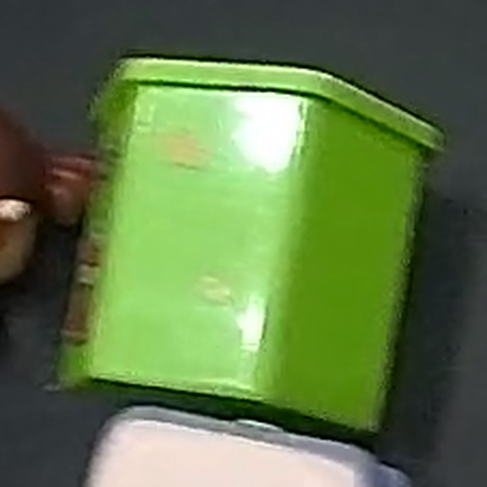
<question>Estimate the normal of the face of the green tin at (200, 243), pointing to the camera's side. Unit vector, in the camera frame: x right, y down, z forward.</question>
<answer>[-0.26, -0.23, -0.94]</answer>
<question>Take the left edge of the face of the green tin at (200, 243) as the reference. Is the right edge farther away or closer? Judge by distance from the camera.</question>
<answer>Closer.</answer>
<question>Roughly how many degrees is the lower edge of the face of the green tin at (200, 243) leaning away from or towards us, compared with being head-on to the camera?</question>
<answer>Towards us by 14 degrees.</answer>
